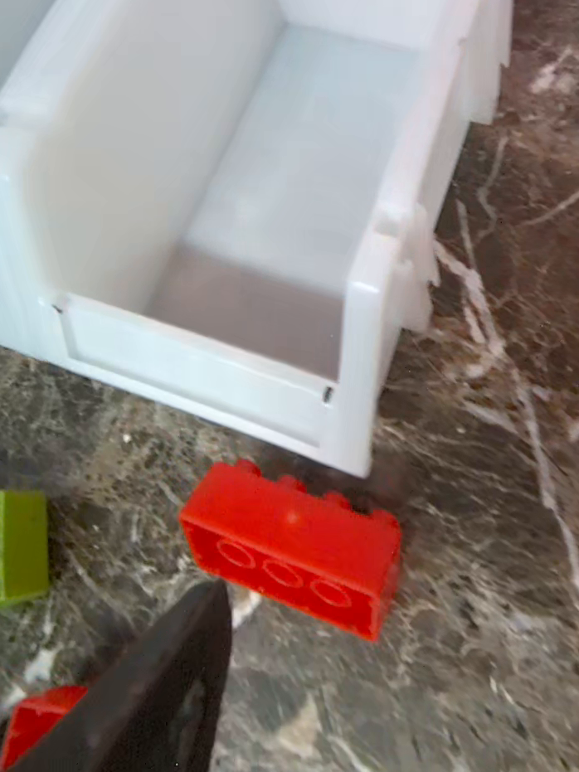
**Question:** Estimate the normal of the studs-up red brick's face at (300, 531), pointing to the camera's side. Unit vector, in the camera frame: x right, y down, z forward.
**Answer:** [-0.14, -0.62, -0.77]

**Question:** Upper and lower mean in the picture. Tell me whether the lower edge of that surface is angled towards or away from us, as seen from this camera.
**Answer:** towards

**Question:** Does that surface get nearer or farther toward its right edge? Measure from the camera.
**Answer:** nearer

